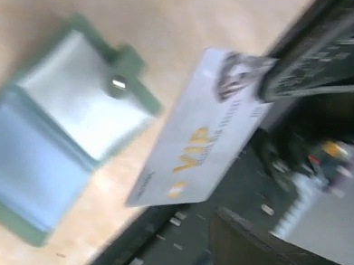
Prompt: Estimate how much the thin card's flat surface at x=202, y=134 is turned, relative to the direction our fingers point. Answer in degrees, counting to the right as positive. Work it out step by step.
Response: Normal (right, down, forward): [0.49, 0.60, -0.63]
Fingers: [-0.14, -0.70, 0.70]
Result: 21

